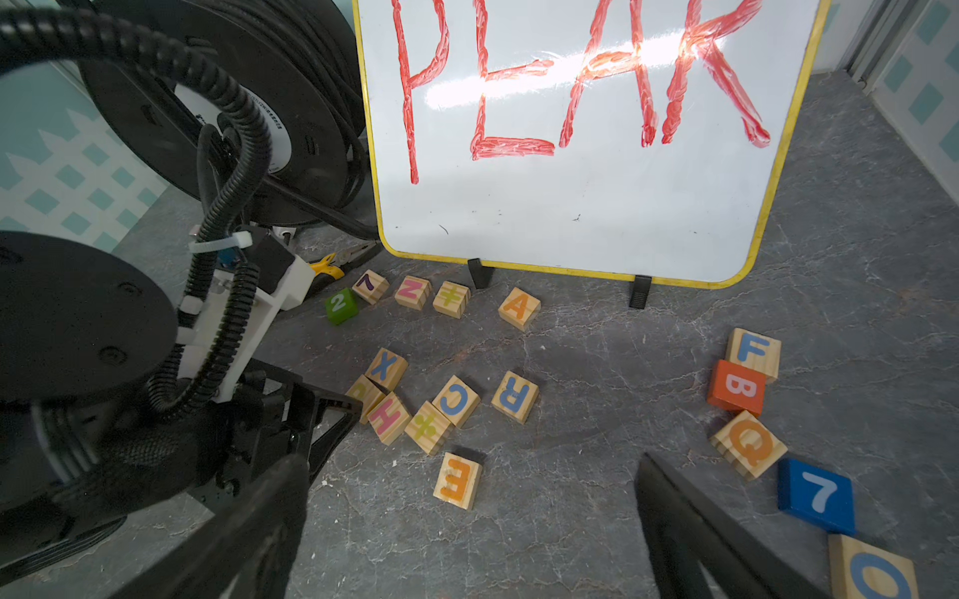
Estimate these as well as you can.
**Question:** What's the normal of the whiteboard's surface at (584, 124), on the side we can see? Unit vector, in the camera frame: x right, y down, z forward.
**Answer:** x=-0.32, y=0.37, z=-0.87

